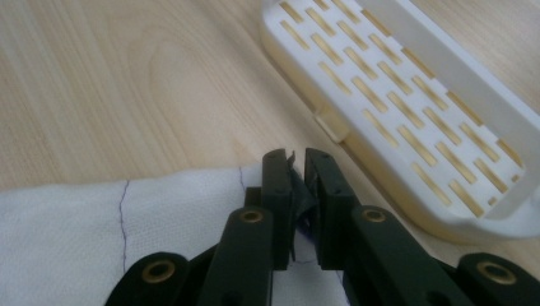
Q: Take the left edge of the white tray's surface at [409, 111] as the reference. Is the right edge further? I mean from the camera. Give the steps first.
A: Normal (right, down, forward): x=0.11, y=-0.37, z=-0.92
Result: yes
